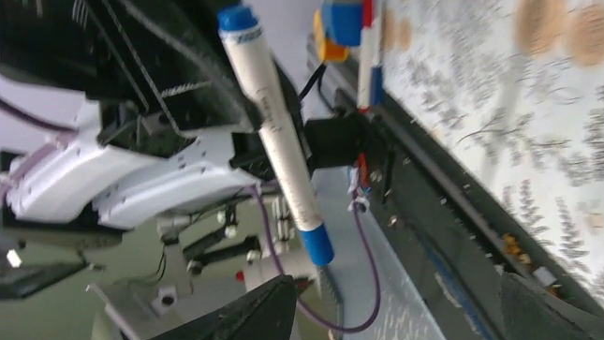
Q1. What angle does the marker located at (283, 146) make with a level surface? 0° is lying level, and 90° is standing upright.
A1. 15 degrees

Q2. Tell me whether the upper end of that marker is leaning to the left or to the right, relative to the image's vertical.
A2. Left

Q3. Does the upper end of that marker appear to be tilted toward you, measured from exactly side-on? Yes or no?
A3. Yes

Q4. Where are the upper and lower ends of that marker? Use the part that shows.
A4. (233, 6) and (326, 265)

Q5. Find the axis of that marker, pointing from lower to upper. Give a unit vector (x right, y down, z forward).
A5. [-0.25, -0.80, -0.55]

